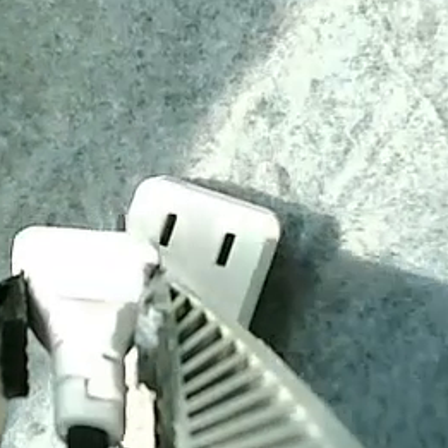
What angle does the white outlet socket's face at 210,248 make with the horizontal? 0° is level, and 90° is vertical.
10°
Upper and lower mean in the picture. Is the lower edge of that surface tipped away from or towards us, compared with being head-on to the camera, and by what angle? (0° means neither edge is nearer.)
6° away
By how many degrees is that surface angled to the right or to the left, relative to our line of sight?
3° right
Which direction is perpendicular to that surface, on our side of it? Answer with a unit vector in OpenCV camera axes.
x=0.08, y=0.07, z=-0.99
